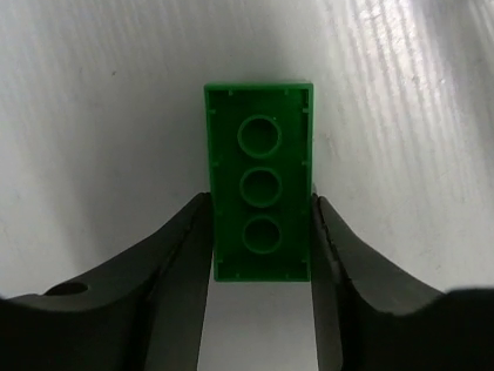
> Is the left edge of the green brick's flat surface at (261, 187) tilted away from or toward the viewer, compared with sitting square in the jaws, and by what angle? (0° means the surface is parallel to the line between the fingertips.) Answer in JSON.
{"direction": "none", "degrees": 0}
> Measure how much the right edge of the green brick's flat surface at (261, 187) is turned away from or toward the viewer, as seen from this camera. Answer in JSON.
{"direction": "toward", "degrees": 3}
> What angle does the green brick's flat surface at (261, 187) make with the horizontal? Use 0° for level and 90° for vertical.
3 degrees
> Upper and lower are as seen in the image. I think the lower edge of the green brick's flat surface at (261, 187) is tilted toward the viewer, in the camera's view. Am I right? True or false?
false
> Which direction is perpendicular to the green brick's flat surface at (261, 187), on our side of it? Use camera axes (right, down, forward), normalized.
x=-0.07, y=0.28, z=-0.96
